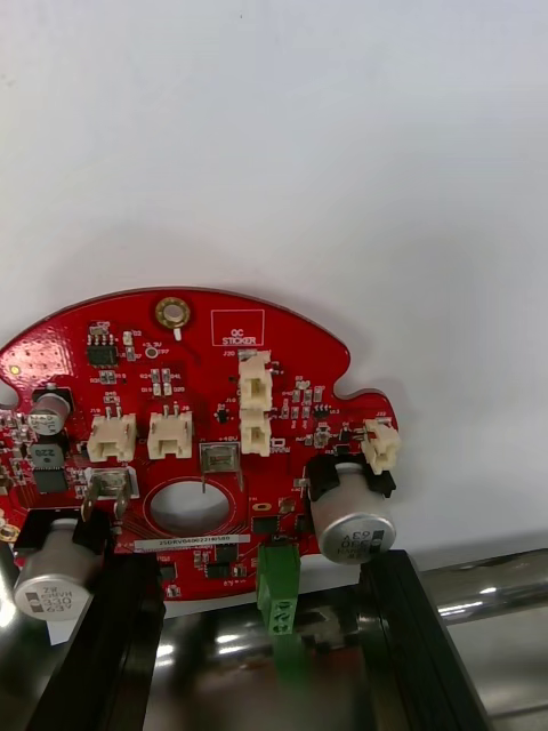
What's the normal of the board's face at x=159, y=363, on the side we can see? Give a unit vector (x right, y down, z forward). (0.12, 0.52, -0.85)
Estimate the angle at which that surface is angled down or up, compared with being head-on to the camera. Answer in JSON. {"direction": "down", "degrees": 31}
